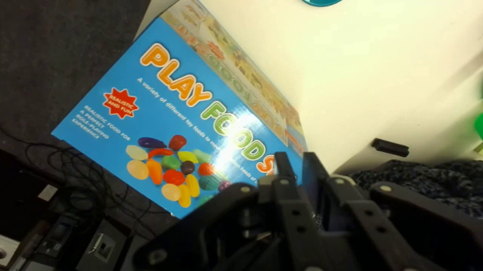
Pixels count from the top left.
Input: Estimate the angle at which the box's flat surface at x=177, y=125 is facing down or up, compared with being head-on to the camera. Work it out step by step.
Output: Normal (right, down, forward): (0.09, 0.45, -0.89)
Result: down by 25°
